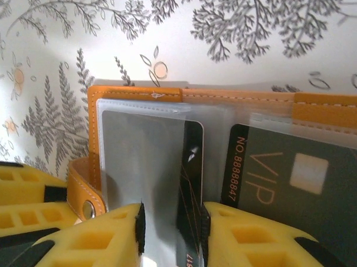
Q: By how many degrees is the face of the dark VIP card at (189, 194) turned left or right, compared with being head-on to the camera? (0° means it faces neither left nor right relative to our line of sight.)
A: left by 28 degrees
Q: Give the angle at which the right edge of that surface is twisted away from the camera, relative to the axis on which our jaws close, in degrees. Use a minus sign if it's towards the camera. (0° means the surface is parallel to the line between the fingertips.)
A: -30
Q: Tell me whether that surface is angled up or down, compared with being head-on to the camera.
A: down
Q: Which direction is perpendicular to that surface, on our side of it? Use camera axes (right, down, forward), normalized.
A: x=-0.47, y=0.16, z=-0.87
